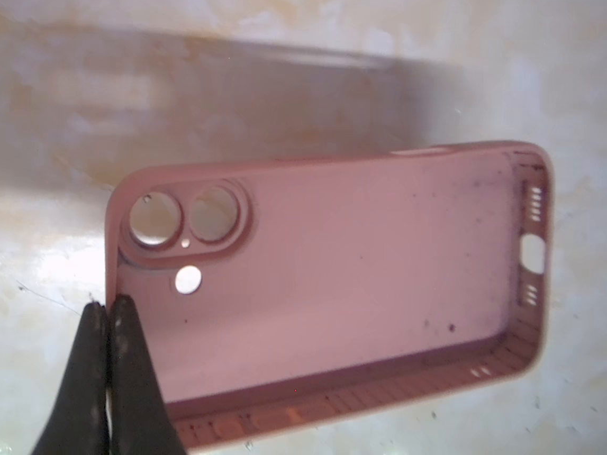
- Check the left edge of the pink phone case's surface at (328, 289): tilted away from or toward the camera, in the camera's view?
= Toward the camera.
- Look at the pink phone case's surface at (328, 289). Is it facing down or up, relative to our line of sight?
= Down.
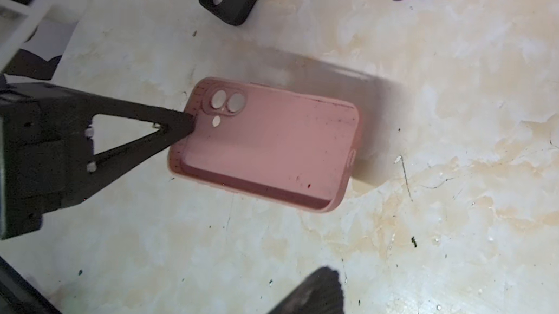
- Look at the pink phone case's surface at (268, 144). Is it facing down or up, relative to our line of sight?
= Up.
